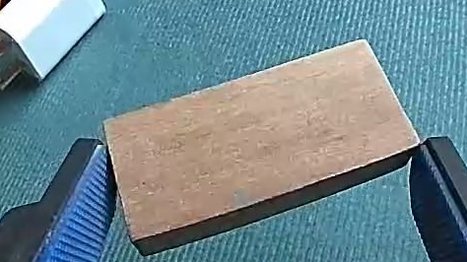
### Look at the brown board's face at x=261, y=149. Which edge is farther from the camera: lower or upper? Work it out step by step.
Normal (right, down, forward): (-0.11, -0.46, -0.88)
Result: the upper edge

